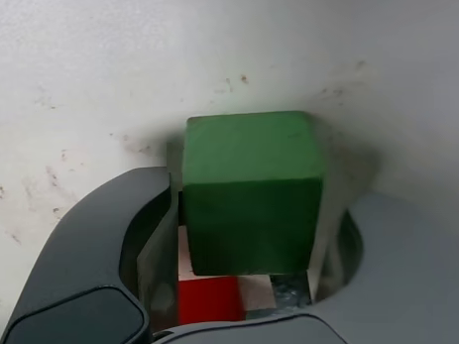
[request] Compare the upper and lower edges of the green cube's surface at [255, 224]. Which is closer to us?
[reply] upper
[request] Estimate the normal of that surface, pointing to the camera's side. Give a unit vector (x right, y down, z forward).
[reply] (0.06, 0.47, -0.88)
